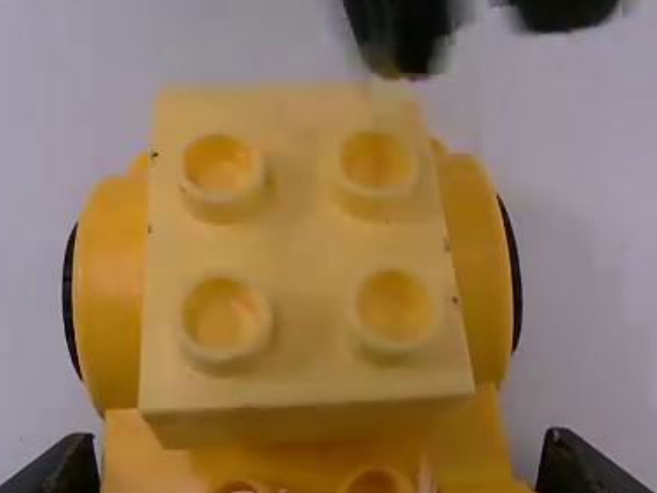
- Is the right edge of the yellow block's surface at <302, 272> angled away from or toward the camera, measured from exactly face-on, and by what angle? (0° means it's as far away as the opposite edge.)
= 2° away.
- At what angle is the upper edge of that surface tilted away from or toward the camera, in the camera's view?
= 19° away.
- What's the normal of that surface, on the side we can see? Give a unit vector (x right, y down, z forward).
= (0.07, -0.36, -0.93)
